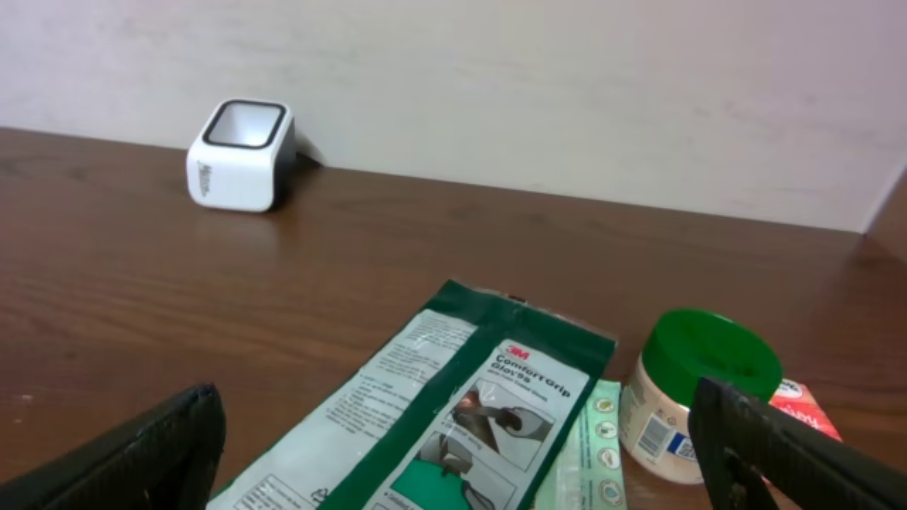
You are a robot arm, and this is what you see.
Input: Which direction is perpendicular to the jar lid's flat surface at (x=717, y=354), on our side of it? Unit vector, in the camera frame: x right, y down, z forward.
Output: (0.06, -0.82, -0.58)
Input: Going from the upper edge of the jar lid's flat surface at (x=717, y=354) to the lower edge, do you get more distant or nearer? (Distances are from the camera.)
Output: nearer
